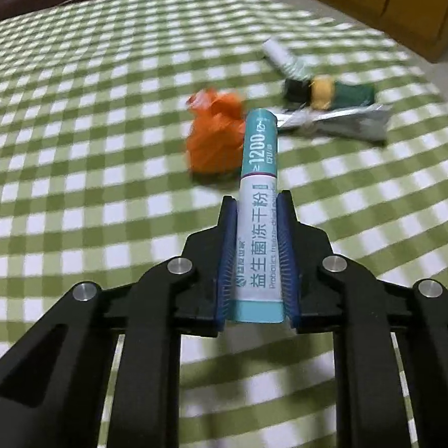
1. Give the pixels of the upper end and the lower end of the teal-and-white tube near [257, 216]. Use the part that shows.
[258, 108] and [255, 323]
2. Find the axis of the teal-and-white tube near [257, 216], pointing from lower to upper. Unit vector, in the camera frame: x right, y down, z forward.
x=0.06, y=-0.92, z=0.39
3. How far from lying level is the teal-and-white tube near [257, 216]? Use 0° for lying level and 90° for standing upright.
4 deg
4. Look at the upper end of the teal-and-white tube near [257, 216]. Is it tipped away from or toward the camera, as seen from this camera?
Away
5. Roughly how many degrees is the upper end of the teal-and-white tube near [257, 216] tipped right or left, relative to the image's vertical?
1 deg right
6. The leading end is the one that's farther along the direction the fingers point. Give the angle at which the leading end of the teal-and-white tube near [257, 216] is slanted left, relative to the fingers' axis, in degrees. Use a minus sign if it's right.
-1
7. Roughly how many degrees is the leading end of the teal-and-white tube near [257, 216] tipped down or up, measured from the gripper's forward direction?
34 deg up
